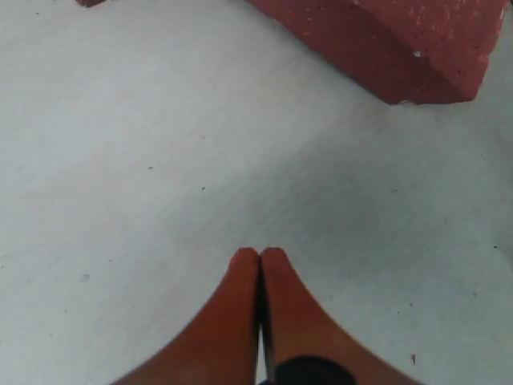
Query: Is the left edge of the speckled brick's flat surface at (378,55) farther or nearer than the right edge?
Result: farther
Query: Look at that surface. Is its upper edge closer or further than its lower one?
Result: closer
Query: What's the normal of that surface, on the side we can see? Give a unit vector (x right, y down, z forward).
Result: [-0.40, 0.92, -0.07]
